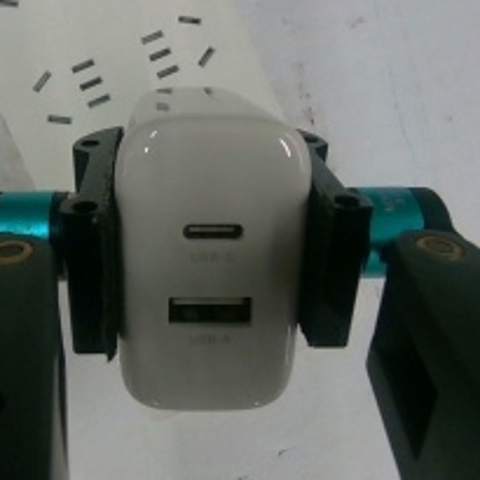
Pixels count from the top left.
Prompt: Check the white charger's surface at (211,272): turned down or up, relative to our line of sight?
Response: down

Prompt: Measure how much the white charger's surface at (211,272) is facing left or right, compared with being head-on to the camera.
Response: right by 3°

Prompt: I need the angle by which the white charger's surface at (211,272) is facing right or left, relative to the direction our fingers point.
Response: left by 3°

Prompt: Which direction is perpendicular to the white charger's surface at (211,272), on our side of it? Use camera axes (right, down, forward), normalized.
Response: x=0.11, y=0.36, z=-0.93

